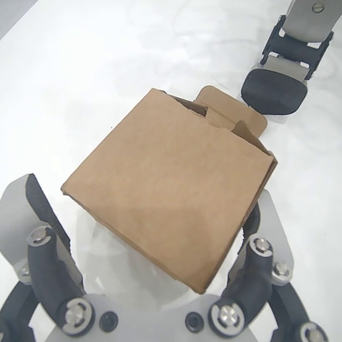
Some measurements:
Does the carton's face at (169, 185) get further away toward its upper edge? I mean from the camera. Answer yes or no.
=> yes
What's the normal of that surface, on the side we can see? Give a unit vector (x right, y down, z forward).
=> x=0.10, y=-0.40, z=-0.91
